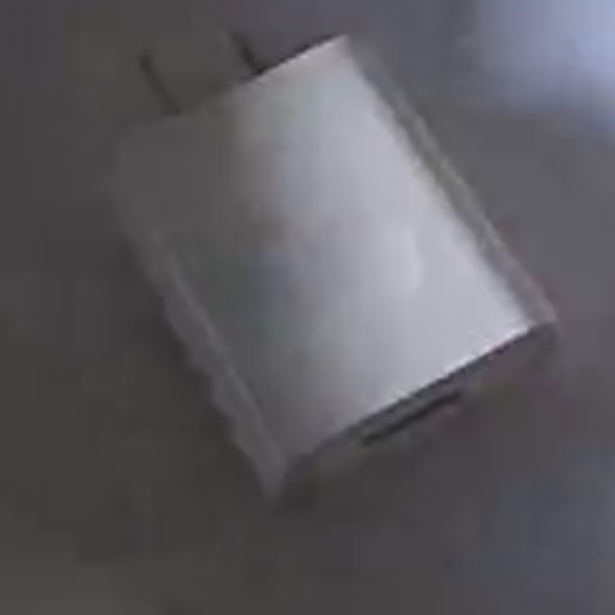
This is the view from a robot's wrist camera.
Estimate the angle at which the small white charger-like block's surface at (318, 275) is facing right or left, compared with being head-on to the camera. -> 7° left
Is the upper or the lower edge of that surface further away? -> upper
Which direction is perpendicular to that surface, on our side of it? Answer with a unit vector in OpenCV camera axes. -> [-0.12, -0.34, -0.93]
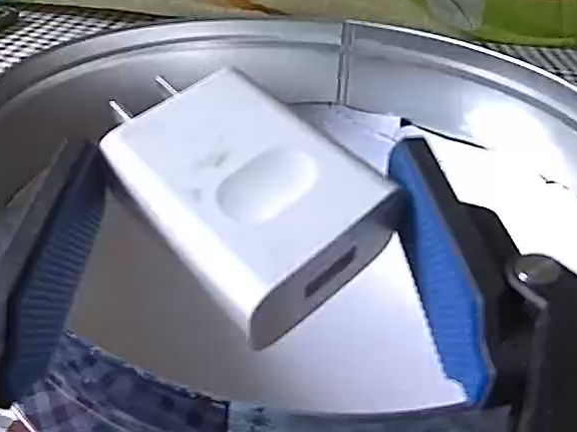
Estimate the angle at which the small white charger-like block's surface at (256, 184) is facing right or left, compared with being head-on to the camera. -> 4° left
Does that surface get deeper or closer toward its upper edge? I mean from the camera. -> deeper
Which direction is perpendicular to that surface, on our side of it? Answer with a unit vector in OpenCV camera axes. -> [-0.01, -0.53, -0.85]
